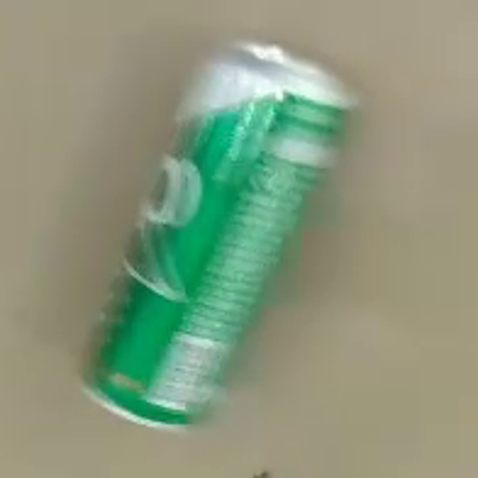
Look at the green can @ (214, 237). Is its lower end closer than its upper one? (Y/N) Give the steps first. Ends: lower (135, 421); upper (288, 51)
Axis, upper to lower (right, down, forward): x=-0.38, y=0.89, z=0.23
Result: N
